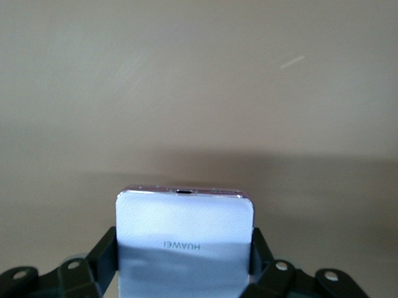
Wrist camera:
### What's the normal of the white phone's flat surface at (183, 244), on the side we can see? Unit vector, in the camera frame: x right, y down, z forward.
x=-0.04, y=0.07, z=-1.00

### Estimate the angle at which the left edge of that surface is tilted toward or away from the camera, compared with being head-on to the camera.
6 deg away

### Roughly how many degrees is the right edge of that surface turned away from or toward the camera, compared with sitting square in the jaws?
2 deg toward

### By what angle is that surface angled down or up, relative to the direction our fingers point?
3 deg up

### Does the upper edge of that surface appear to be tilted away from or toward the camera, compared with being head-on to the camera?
toward

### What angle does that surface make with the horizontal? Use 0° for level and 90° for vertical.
4 deg

